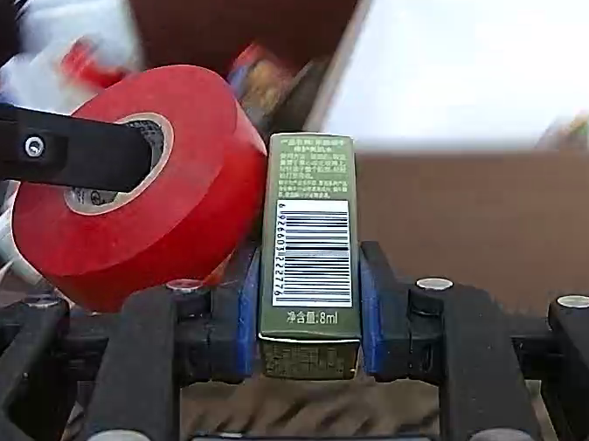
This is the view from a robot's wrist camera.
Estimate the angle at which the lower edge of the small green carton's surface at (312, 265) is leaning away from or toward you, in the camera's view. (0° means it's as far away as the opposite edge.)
38 deg toward me
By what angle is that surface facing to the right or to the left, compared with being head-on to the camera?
5 deg to the left
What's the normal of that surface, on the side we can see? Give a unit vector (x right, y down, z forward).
x=-0.08, y=-0.67, z=-0.74
